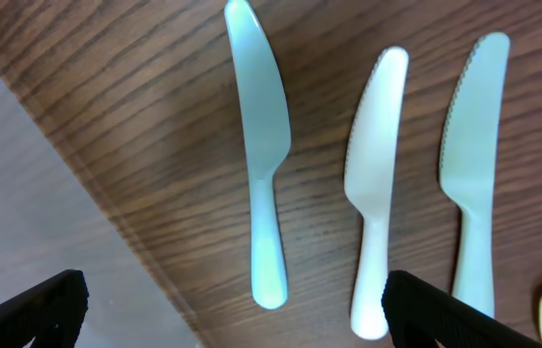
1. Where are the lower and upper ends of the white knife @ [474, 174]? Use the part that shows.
[475, 313] and [472, 37]
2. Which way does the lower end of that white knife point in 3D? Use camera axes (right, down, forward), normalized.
(0.25, 0.88, 0.41)
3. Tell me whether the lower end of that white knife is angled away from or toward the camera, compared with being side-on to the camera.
away
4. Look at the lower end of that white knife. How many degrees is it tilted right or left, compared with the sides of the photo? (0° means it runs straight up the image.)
right by 1 degree
